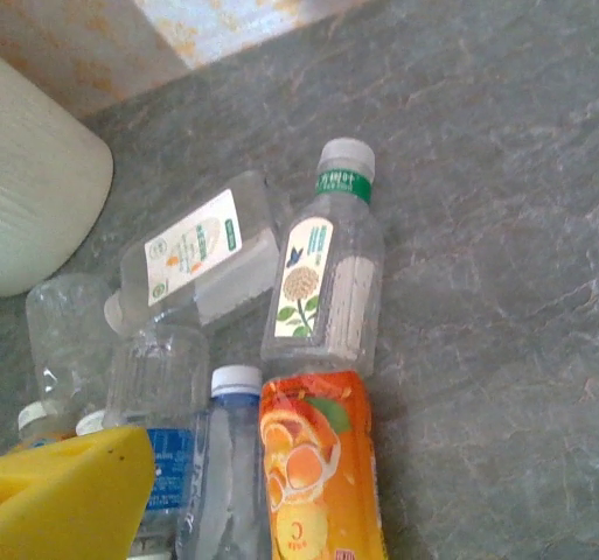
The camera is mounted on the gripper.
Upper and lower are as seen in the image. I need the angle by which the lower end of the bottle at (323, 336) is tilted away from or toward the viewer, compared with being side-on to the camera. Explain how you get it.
Ends: lower (298, 559); upper (346, 138)
Axis, upper to lower (right, down, forward): x=-0.13, y=0.90, z=-0.43
Result: 23° toward.
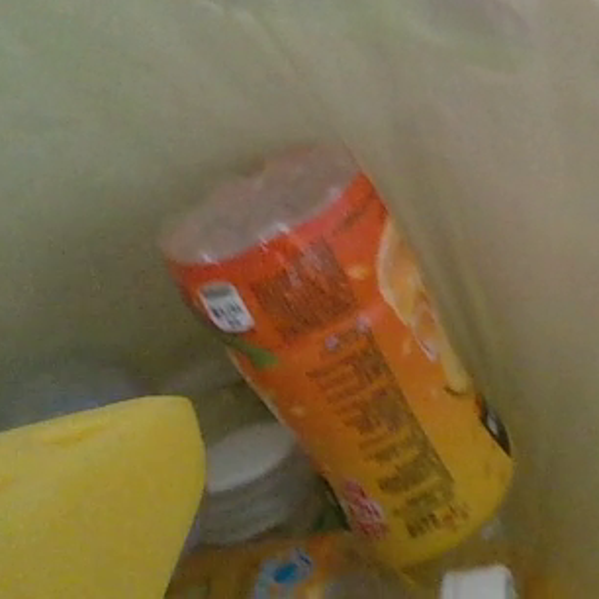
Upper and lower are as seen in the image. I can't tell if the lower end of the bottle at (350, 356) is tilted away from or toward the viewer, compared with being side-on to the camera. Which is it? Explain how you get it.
Ends: lower (468, 542); upper (238, 177)
Axis, upper to lower (right, down, forward): x=0.48, y=0.75, z=0.45
Result: Away.
